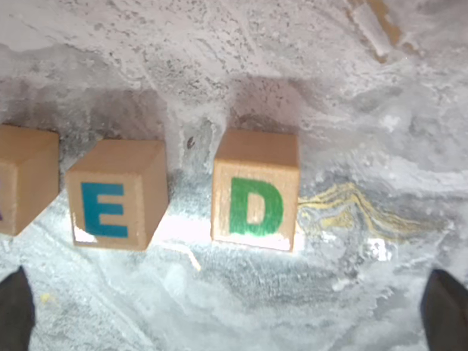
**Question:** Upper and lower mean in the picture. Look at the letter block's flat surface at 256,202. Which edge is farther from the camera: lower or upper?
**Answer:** The lower edge

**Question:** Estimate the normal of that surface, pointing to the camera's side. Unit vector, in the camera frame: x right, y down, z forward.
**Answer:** [-0.14, 0.41, -0.90]

